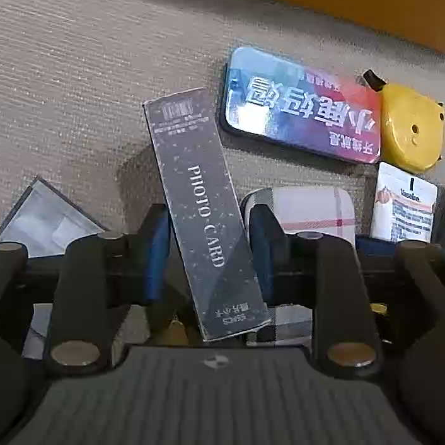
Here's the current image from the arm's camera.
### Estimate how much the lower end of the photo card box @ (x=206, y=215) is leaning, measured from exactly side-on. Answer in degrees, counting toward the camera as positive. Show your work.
Ends: lower (x=238, y=336); upper (x=175, y=93)
Axis, upper to lower (right, down, forward): [0.25, 0.96, -0.08]
Result: 6

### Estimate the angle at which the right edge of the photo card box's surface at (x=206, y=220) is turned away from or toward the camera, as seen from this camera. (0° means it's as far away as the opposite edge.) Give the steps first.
Normal (right, down, forward): [0.09, -0.11, -0.99]
Result: Away by 3°.

